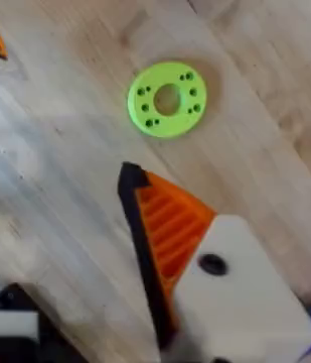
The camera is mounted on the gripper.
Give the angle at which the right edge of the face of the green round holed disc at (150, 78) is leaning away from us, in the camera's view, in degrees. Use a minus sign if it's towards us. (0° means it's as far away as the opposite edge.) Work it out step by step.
Normal (right, down, forward): [0.31, 0.17, -0.94]
Result: 17
